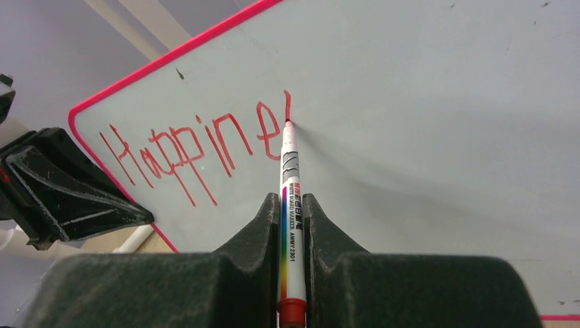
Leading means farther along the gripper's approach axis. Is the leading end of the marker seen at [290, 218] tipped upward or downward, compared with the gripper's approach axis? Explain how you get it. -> Ends: upper [288, 119]; lower [293, 327]
Axis, lower to upper (right, down, forward): x=-0.01, y=-0.55, z=0.84
Fingers: x=0.01, y=-0.72, z=0.70
Result: Downward
